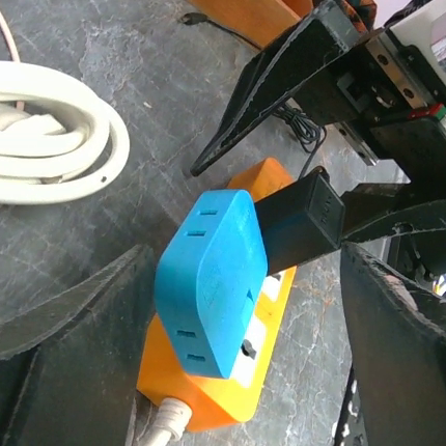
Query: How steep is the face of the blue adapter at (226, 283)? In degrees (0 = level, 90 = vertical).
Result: 24°.
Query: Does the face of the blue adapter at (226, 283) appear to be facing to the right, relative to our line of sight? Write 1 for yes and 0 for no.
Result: 1
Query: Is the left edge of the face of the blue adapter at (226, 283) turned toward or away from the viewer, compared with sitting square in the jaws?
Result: Toward.
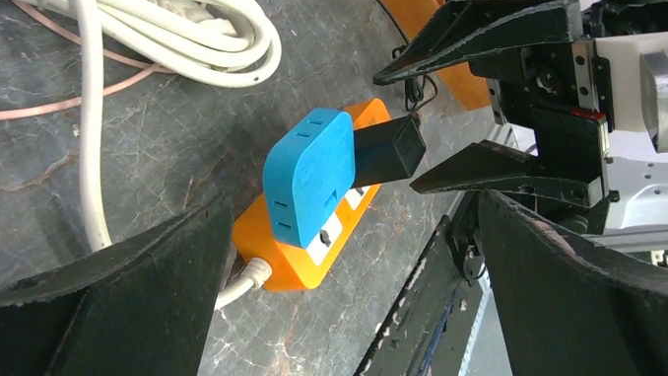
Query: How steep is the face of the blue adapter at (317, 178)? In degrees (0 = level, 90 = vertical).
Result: 25°.
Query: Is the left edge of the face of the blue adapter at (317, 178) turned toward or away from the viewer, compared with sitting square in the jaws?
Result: Toward.
